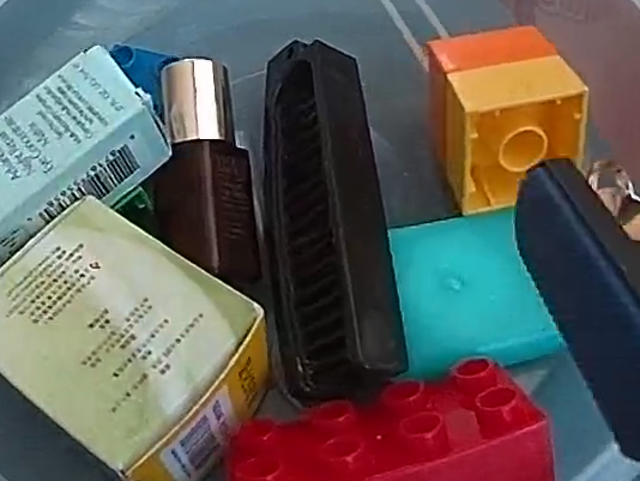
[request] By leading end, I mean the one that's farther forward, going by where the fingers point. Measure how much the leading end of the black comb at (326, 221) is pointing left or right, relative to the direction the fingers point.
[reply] 2° left
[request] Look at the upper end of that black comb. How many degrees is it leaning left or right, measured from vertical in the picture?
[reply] 7° left
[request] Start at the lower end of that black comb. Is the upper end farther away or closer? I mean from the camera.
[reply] farther away
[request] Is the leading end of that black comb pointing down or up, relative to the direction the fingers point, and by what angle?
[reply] 24° up
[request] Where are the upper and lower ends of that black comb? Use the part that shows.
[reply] (301, 41) and (347, 400)
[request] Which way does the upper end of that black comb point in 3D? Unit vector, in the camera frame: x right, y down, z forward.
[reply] [-0.11, -0.87, 0.49]
